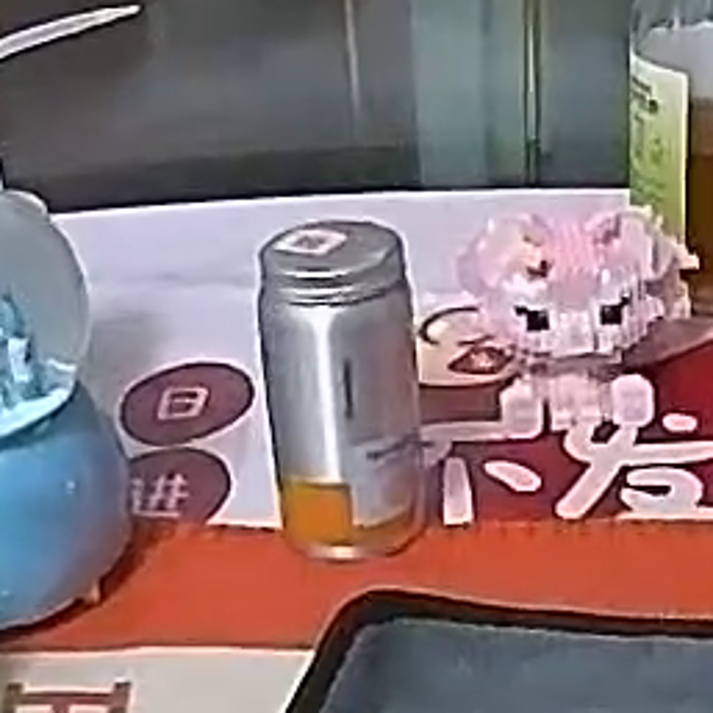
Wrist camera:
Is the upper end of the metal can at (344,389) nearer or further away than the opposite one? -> nearer
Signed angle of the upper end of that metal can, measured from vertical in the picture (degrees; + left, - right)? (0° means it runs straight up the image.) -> 6
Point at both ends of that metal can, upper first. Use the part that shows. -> (326,221) and (364,557)
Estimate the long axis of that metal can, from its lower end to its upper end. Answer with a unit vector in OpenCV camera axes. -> (-0.11, -0.93, -0.36)
